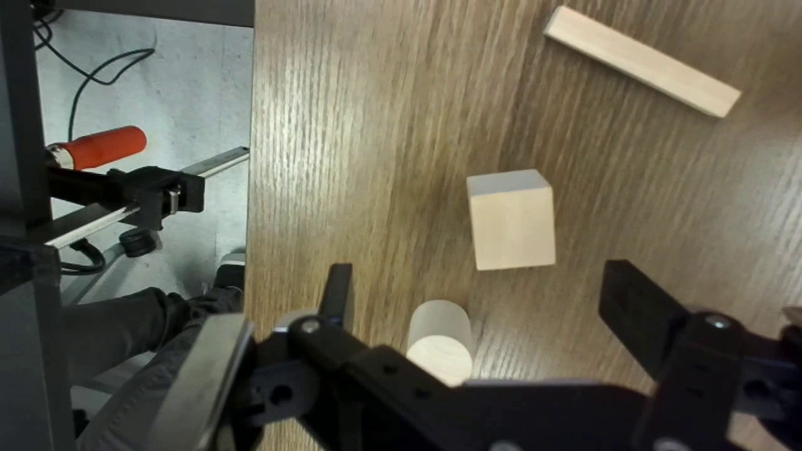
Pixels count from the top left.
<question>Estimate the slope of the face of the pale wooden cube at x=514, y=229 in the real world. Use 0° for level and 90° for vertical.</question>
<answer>5 degrees</answer>
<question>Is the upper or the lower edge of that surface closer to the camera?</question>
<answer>the upper edge</answer>
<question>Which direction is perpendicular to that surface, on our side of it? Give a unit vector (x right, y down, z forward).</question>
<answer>x=-0.20, y=0.38, z=-0.91</answer>
